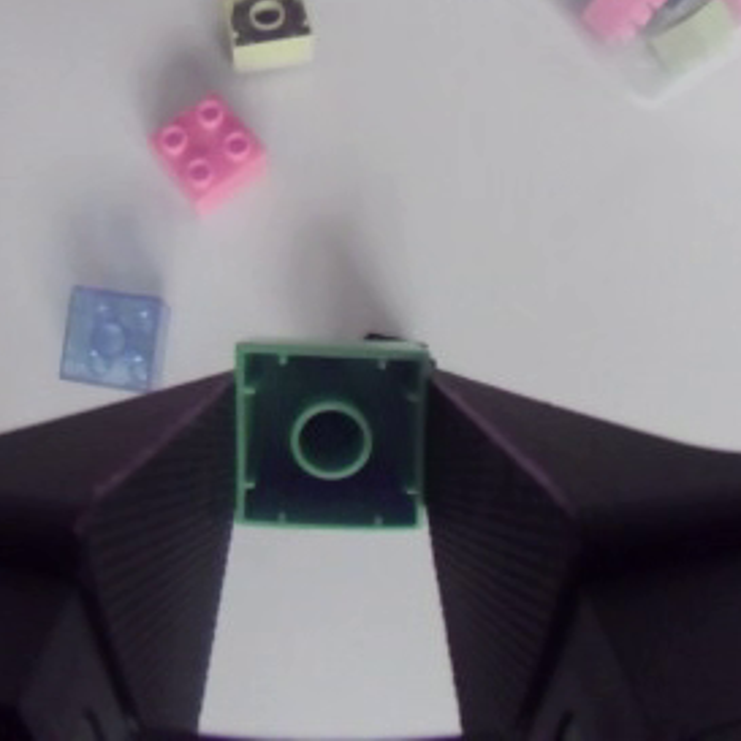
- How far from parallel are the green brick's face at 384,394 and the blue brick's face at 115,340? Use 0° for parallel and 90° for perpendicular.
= 17°
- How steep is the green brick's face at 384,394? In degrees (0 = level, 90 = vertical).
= 15°
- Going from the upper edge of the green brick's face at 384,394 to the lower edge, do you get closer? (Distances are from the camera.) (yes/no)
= no
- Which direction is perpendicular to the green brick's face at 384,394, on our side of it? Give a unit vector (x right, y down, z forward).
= [0.01, 0.17, -0.99]
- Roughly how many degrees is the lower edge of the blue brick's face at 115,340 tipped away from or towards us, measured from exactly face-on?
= towards by 8°
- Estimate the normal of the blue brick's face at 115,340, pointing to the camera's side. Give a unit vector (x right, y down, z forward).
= [0.16, -0.09, -0.98]
